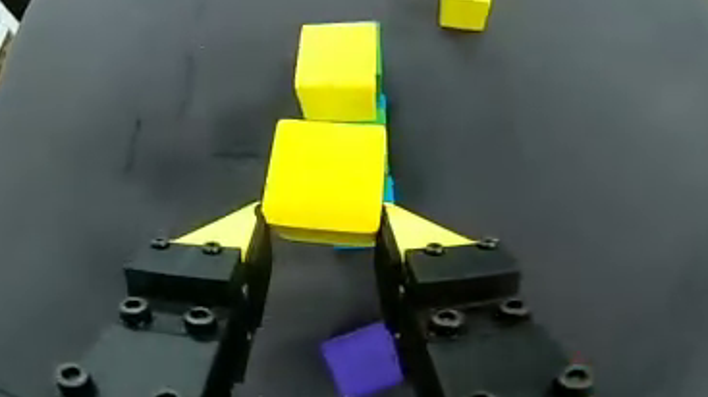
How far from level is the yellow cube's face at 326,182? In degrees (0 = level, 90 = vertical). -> 2 degrees
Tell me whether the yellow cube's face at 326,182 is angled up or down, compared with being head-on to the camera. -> up
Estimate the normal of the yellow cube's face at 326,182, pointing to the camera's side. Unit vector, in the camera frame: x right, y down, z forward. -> x=-0.01, y=-0.23, z=-0.97
